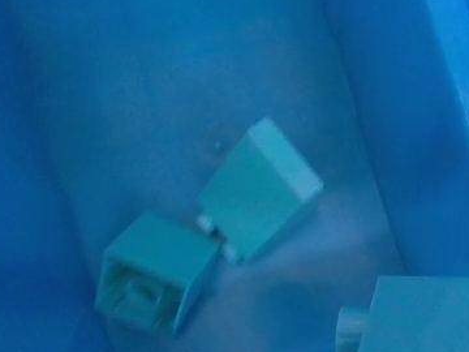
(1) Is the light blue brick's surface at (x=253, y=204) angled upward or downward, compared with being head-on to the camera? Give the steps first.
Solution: Normal (right, down, forward): x=-0.66, y=0.29, z=-0.69
Result: down
